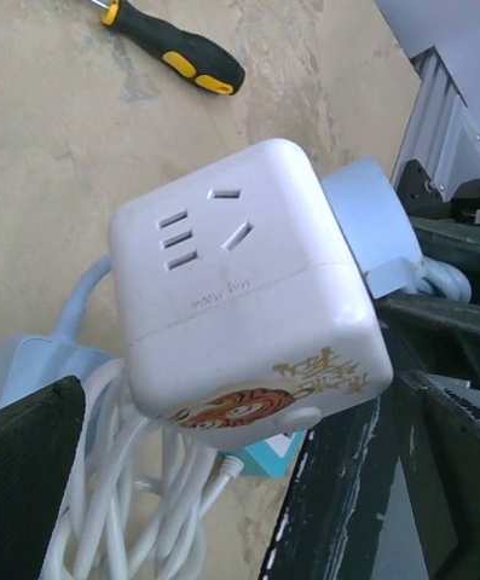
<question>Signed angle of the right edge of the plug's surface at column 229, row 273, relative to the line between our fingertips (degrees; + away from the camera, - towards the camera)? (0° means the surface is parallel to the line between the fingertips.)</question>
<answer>-13</answer>
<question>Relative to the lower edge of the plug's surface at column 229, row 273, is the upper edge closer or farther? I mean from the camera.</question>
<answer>Farther</answer>
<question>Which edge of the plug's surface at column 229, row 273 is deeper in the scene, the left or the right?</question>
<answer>The left edge</answer>
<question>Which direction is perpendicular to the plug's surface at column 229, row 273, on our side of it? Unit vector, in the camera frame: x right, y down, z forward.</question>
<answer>(-0.27, -0.34, -0.90)</answer>
